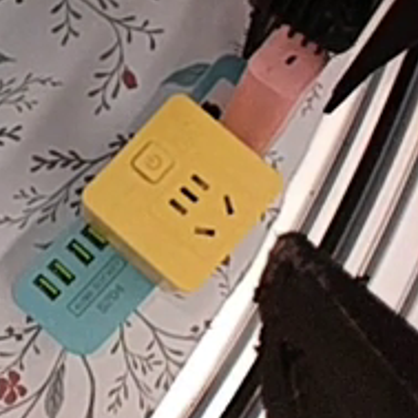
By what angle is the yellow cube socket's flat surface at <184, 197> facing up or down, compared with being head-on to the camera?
7° up
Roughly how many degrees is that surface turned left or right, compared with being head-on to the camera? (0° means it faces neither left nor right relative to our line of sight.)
8° right
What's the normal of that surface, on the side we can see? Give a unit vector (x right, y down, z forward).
x=0.17, y=-0.11, z=-0.98
